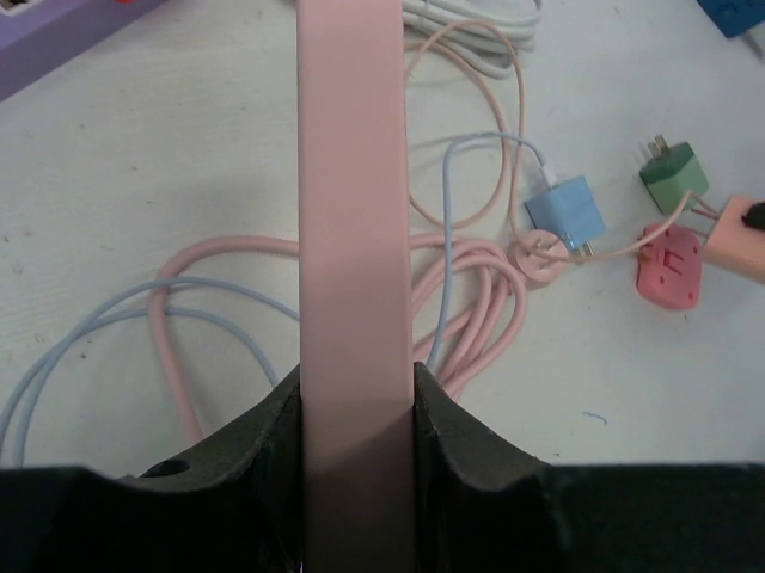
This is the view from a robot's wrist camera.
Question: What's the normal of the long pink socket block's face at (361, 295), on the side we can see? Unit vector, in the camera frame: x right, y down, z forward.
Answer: (-0.01, -0.07, -1.00)

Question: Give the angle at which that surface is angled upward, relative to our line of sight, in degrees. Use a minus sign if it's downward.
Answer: 3

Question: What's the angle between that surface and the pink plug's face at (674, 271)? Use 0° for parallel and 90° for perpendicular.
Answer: 23 deg

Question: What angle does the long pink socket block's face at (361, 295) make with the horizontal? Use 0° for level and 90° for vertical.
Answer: 26 deg

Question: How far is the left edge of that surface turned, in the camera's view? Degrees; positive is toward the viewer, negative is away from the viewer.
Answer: -3

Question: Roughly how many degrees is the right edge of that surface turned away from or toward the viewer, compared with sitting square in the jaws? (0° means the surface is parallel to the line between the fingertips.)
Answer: 1 deg toward

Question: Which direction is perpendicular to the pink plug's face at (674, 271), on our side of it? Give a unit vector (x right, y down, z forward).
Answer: (0.38, -0.13, -0.92)

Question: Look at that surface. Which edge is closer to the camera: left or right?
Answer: left

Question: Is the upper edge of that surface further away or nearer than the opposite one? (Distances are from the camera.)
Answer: further away

